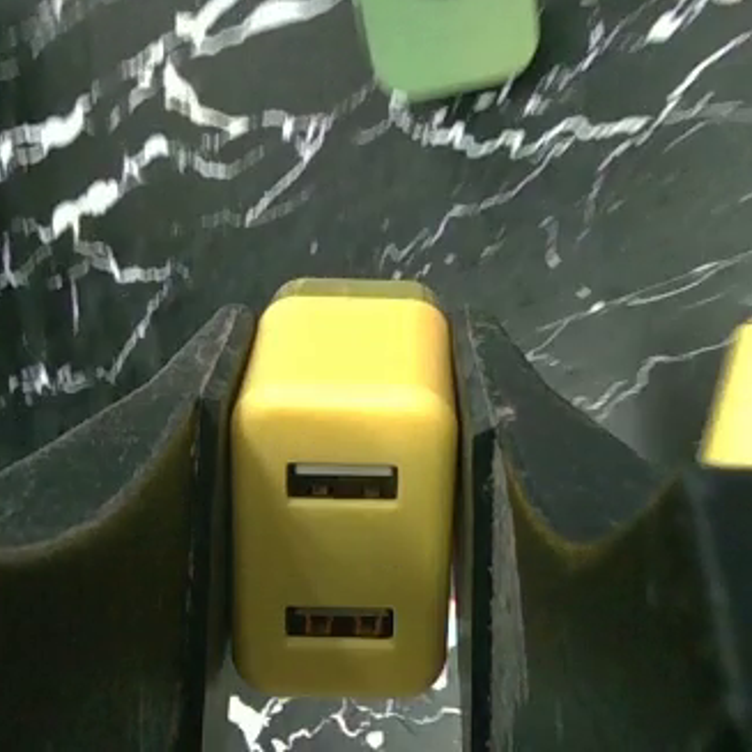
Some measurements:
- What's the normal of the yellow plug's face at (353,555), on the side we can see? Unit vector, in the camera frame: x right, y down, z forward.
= [-0.02, 0.42, -0.91]
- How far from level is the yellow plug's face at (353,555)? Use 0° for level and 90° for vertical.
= 38°
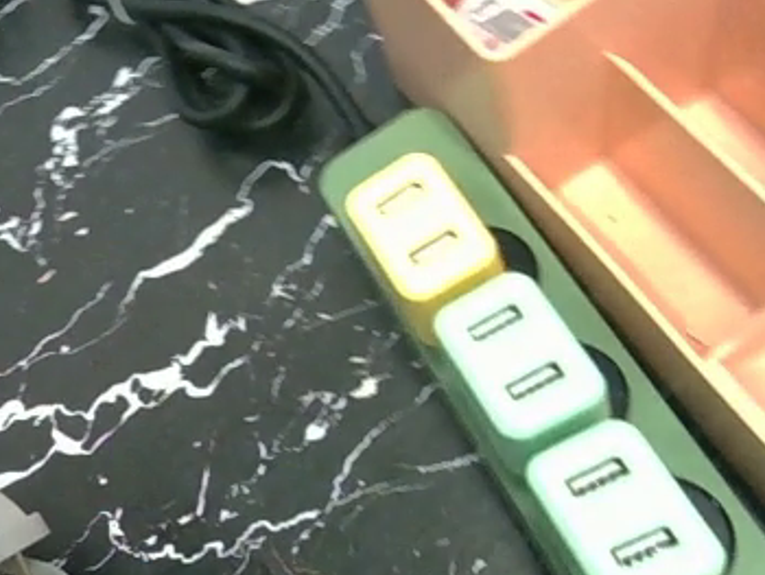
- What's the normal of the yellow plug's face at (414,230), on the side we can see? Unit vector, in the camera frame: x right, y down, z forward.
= [-0.26, -0.40, -0.88]
